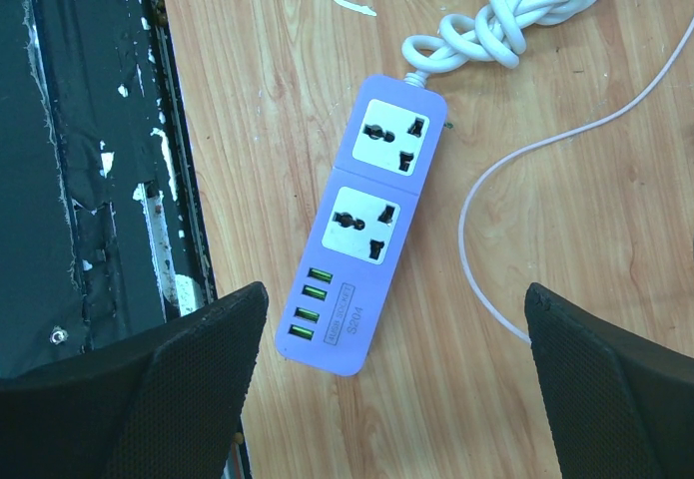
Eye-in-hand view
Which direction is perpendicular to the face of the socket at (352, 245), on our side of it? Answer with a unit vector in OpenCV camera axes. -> [-0.10, -0.02, -0.99]
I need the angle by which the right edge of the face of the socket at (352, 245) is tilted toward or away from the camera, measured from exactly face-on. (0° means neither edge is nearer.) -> Toward by 5°.
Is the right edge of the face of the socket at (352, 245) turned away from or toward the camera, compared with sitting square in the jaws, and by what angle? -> Away by 3°.
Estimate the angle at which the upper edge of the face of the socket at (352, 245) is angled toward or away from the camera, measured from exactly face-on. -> Away by 1°.
